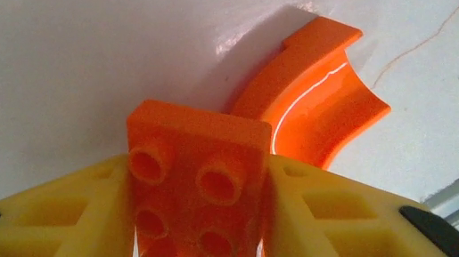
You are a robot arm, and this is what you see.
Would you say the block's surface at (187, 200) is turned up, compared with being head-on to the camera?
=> nope
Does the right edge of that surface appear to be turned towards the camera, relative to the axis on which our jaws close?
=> yep
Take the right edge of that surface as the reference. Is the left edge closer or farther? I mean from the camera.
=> farther
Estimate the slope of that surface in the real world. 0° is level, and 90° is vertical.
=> 33 deg
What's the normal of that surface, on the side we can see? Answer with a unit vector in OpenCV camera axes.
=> [-0.19, 0.53, -0.83]
